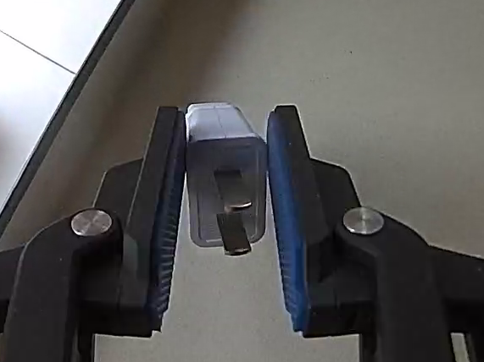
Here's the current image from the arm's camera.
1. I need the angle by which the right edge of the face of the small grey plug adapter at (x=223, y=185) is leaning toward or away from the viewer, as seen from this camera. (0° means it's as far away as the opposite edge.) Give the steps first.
Normal (right, down, forward): (-0.05, 0.51, -0.86)
Result: 6 degrees toward
